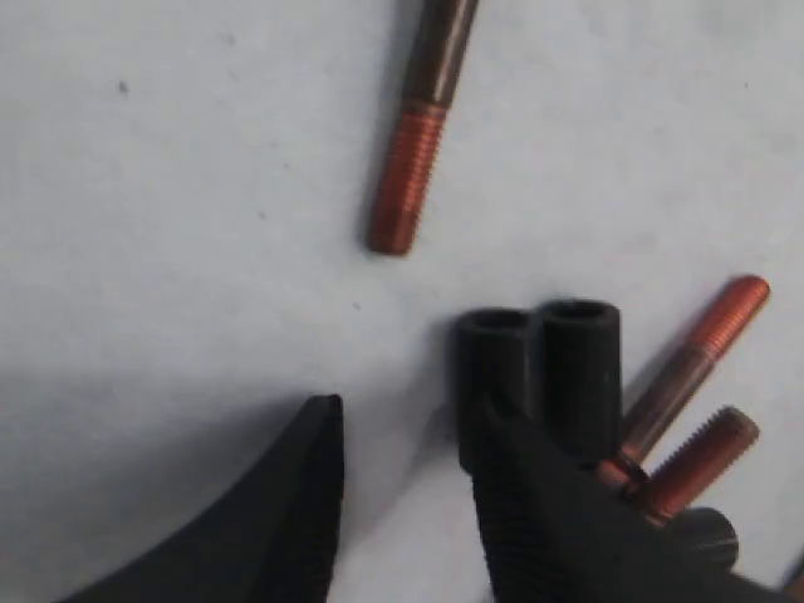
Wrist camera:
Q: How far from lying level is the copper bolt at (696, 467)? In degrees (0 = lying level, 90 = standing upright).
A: 26 degrees
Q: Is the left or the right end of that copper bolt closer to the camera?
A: Right
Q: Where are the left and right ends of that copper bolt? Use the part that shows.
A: (645, 516) and (746, 416)
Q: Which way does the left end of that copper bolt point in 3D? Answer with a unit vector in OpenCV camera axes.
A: [-0.45, 0.76, 0.47]
